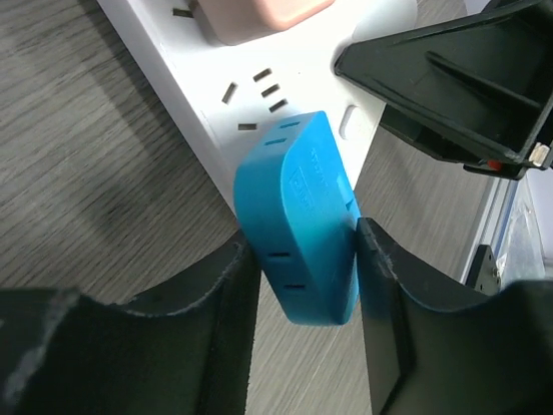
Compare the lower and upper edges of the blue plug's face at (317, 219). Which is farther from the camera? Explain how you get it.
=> Normal (right, down, forward): [0.82, -0.11, -0.56]
Result: Upper.
